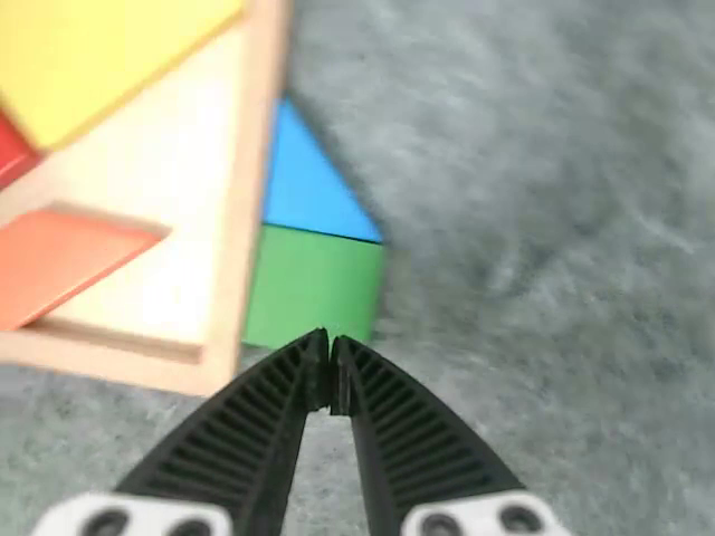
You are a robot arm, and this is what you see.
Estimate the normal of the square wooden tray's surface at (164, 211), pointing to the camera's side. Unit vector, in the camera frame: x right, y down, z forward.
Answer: [0.00, 0.13, -0.99]
